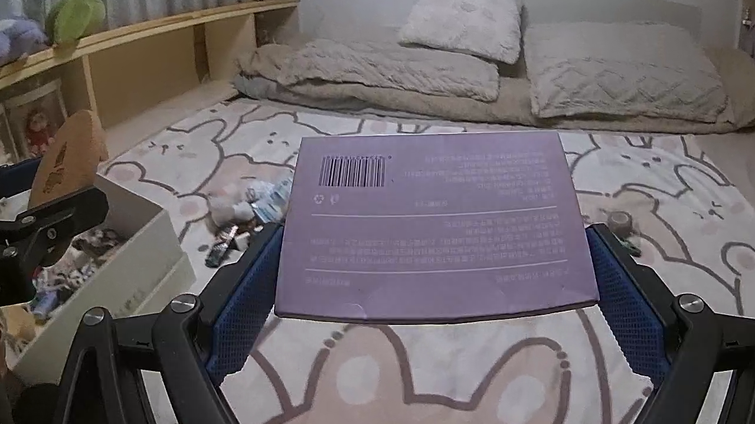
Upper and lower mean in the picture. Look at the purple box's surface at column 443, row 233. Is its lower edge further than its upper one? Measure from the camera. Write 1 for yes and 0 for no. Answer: 0
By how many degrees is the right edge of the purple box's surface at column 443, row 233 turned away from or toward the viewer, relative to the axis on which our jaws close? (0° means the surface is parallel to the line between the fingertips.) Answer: 0°.
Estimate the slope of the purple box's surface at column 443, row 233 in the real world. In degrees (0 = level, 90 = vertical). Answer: 30°.
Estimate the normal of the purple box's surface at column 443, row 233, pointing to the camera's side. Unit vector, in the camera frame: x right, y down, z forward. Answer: [-0.14, -0.43, -0.89]
